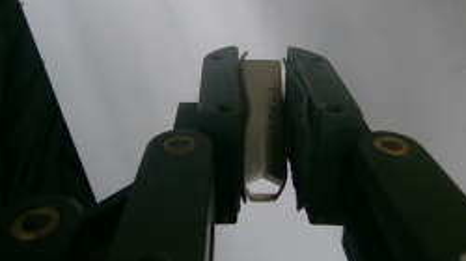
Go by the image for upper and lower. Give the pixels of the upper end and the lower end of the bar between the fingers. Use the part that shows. (x=267, y=59) and (x=263, y=202)
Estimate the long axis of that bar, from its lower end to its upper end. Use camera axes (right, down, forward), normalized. x=0.07, y=-0.89, z=0.45
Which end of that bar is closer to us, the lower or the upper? Lower.
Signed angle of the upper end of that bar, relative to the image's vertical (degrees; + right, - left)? 1
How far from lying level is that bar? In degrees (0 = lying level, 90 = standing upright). 38 degrees.
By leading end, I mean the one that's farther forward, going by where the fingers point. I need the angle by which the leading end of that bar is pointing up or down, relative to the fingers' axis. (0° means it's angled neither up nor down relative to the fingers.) 37 degrees up.
